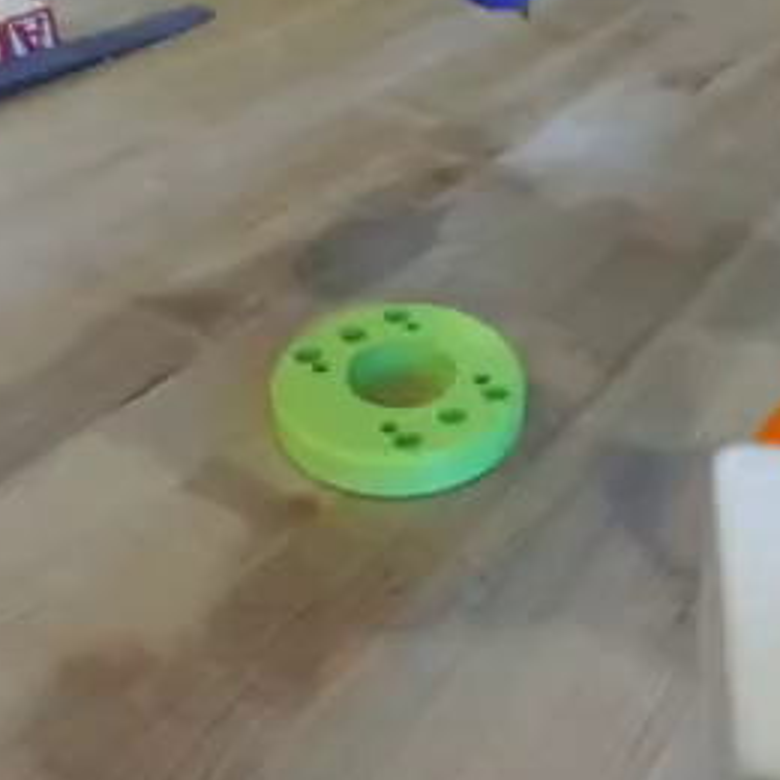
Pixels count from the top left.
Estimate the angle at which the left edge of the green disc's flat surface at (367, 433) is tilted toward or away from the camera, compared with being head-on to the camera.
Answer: Away by 3 degrees
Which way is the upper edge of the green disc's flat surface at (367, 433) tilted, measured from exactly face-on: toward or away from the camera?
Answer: Away
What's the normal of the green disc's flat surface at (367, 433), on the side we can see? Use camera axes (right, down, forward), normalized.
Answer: x=-0.03, y=-0.75, z=-0.66
